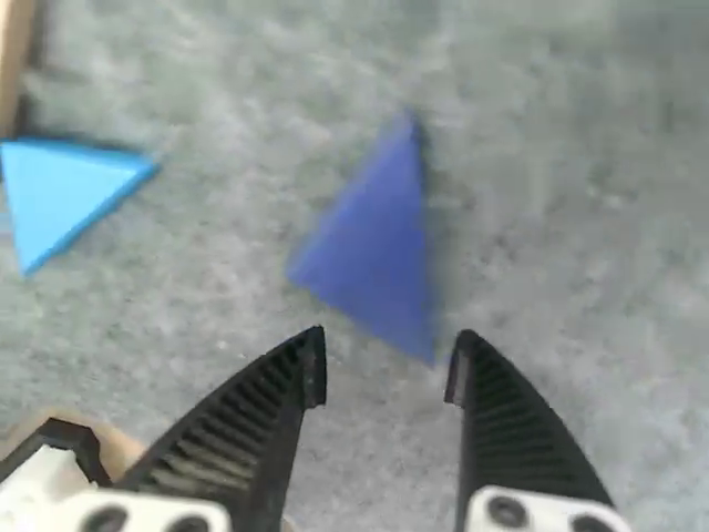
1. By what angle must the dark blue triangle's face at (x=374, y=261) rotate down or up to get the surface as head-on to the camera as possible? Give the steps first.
Normal (right, down, forward): (-0.05, 0.44, -0.90)
Result: Turn it up by 26°.
